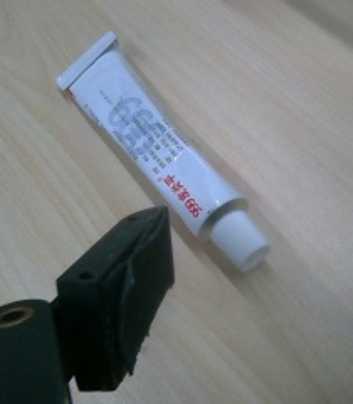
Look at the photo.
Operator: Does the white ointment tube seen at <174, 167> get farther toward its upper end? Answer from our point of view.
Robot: Yes.
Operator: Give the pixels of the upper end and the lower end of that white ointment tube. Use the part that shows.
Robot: <75, 55> and <258, 263>
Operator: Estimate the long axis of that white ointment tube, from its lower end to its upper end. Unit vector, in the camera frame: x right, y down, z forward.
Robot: [-0.52, -0.64, 0.56]
